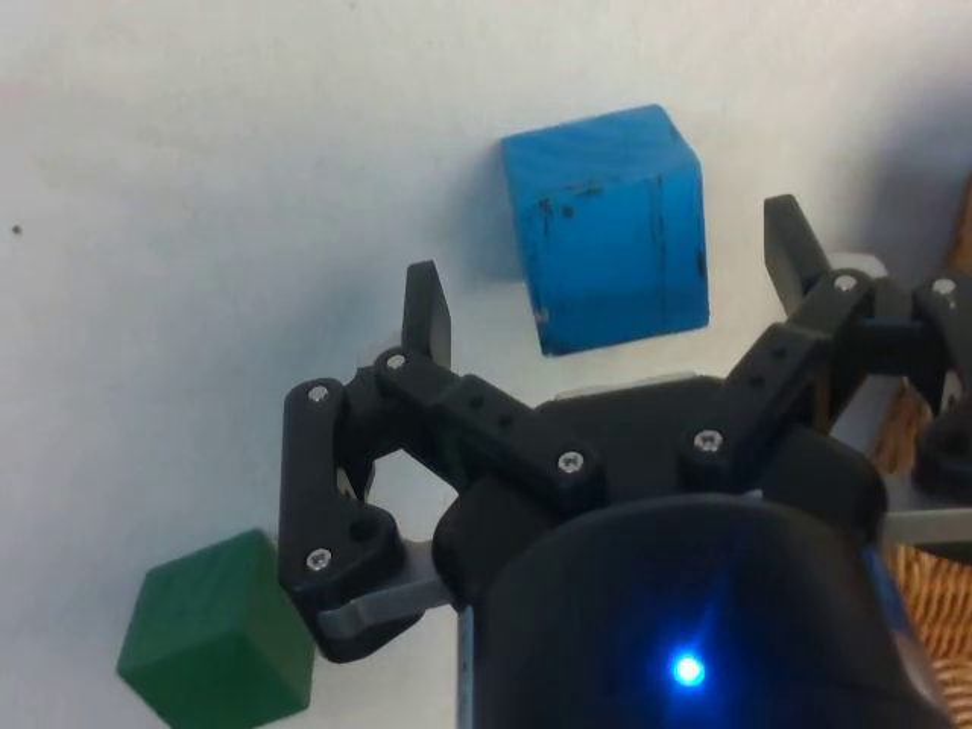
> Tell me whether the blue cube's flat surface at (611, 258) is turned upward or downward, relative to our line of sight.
down
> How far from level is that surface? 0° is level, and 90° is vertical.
2°
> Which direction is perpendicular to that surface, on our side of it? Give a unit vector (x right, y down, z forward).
x=0.03, y=0.53, z=-0.85
